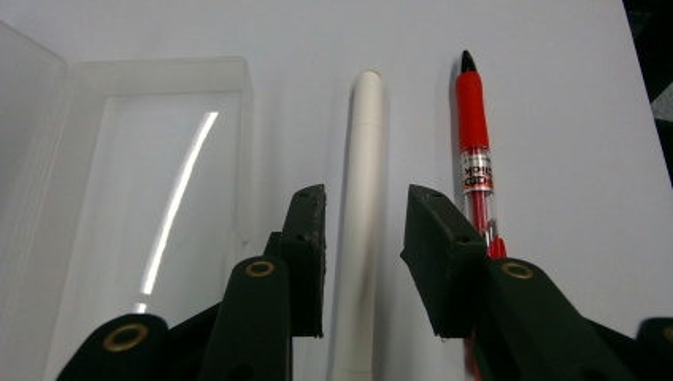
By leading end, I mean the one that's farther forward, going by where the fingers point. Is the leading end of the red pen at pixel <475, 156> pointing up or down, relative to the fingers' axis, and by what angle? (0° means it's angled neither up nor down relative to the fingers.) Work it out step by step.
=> Ends: upper <463, 51>; lower <486, 258>
Axis, lower to upper (right, down, forward): x=0.05, y=-0.93, z=0.36
Fingers: x=0.00, y=-0.30, z=0.95
Result: 51 degrees up
